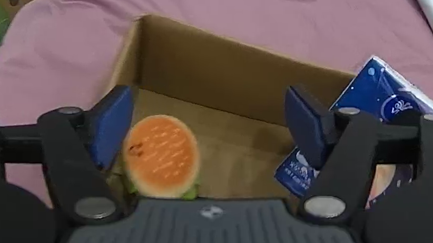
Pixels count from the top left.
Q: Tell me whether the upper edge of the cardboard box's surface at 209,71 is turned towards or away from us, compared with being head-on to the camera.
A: Towards us.
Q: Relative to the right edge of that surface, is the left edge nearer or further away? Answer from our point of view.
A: Further away.
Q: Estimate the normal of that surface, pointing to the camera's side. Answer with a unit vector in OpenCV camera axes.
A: x=-0.20, y=0.88, z=-0.42
